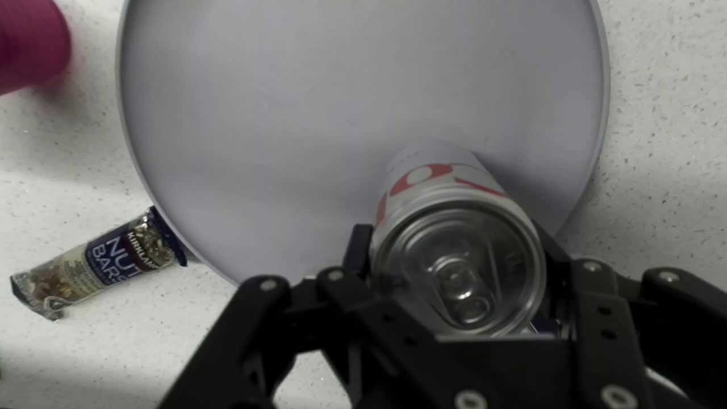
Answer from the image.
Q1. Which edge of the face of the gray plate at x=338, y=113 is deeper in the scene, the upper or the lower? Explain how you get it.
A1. Normal (right, down, forward): x=-0.10, y=0.40, z=-0.91
Result: Lower.

